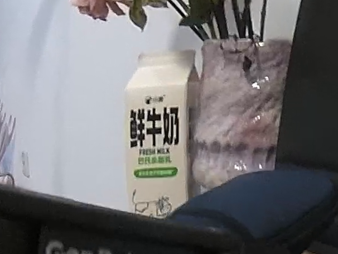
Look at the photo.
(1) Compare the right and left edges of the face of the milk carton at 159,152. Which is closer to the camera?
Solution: The right edge
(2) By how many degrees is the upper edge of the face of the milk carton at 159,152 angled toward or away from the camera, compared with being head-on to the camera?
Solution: 7° toward the camera
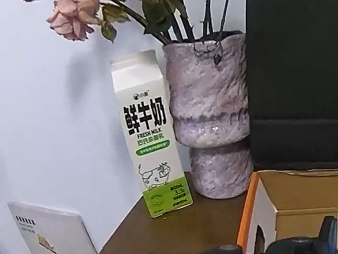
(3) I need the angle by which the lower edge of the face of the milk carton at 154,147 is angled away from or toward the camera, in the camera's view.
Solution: 18° away from the camera
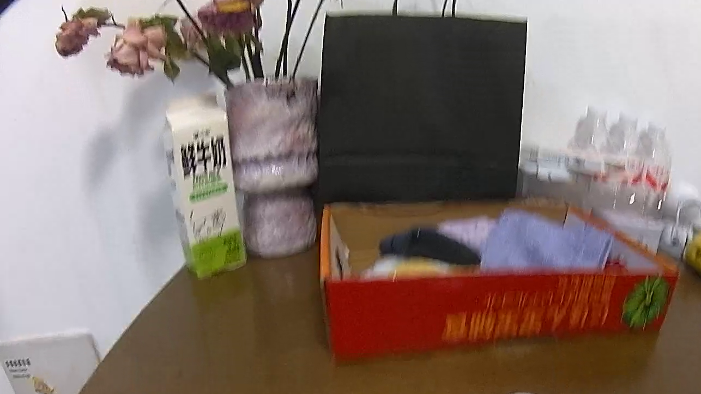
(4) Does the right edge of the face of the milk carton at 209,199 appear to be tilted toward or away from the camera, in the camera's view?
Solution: Away from the camera
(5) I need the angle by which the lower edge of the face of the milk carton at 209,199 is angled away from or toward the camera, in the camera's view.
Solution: 6° away from the camera
